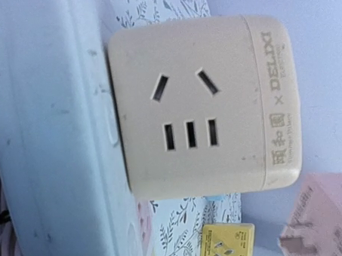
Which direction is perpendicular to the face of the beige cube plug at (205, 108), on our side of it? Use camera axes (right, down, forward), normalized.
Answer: [0.04, 0.03, -1.00]
